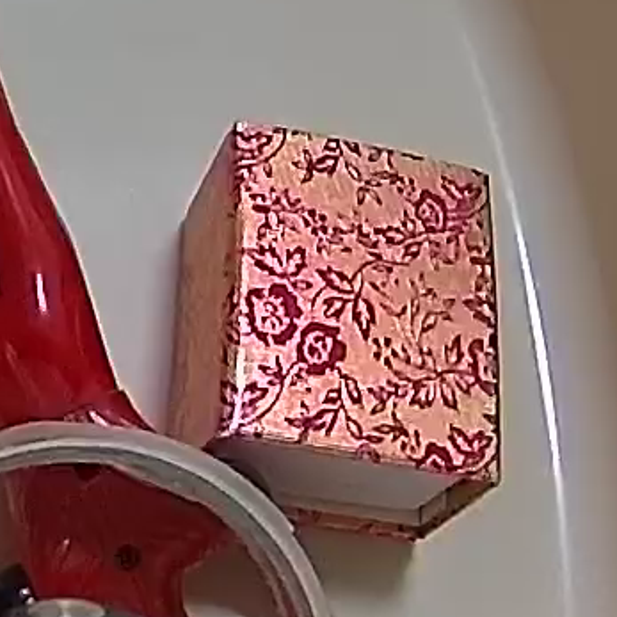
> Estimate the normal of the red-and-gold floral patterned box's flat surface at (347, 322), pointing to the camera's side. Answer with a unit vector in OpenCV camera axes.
(0.37, -0.39, -0.85)
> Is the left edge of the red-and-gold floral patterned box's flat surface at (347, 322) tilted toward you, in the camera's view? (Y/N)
Y
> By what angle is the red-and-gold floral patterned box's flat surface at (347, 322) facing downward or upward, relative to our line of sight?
up by 24°
